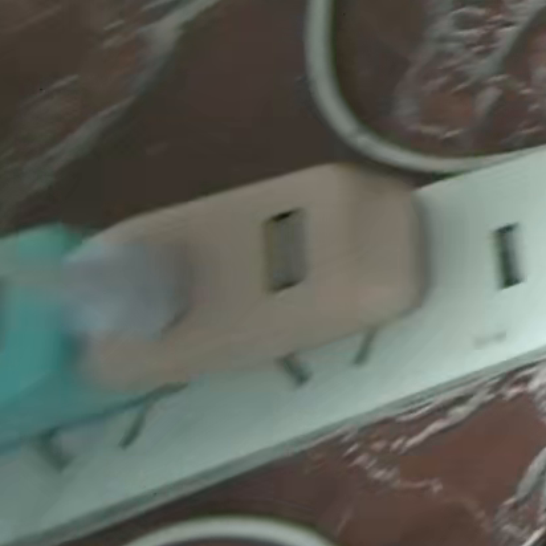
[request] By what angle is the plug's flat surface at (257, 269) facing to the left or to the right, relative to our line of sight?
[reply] Left by 20°
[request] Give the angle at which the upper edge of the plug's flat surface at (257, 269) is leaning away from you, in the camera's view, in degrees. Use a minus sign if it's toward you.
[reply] 6
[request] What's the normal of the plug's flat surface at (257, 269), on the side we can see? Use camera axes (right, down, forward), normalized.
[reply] (-0.32, -0.09, -0.94)
